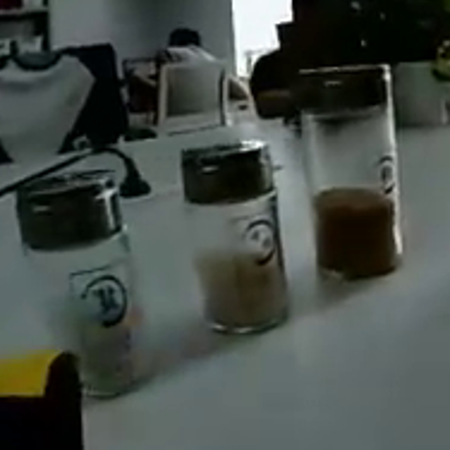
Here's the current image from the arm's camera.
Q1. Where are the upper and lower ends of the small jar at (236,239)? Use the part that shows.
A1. (230,144) and (245,334)

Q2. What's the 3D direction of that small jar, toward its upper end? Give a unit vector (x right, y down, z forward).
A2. [-0.07, -0.97, -0.24]

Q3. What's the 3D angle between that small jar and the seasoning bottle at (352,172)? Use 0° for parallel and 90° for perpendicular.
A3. 4 degrees

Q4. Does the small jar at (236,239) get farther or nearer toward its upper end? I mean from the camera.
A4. nearer

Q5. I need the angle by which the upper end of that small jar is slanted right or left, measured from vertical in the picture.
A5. left by 5 degrees

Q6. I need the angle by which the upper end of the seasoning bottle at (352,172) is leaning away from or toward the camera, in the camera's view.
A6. toward by 11 degrees

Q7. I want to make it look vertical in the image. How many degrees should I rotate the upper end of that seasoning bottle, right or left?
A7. turn it right by 5 degrees

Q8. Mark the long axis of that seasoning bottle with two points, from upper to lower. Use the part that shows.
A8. (342,66) and (362,277)

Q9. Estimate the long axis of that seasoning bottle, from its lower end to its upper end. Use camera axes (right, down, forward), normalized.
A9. [-0.14, -0.95, -0.26]

